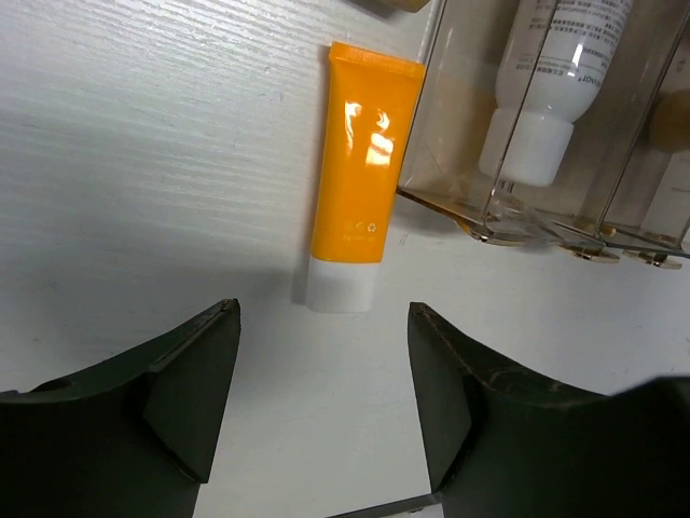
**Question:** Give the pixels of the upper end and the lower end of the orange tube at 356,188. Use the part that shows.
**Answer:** 380,48 and 335,314

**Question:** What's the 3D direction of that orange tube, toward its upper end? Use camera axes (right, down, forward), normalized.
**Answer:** [0.16, -0.96, -0.23]

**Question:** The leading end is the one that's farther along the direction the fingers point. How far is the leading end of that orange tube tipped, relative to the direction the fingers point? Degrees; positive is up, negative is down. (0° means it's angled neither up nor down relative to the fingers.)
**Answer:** 53

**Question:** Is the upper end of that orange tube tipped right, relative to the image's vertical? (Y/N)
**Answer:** Y

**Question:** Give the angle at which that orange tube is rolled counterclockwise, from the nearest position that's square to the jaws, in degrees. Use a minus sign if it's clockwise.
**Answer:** -11

